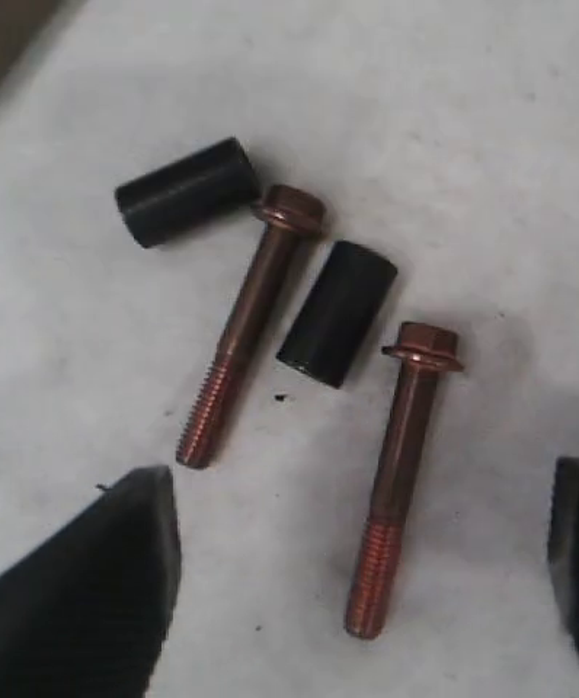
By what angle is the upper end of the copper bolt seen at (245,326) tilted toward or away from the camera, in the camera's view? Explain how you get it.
Ends: upper (300,190); lower (188,466)
Axis, lower to upper (right, down, forward): (0.36, -0.93, 0.02)
Result: away by 1°

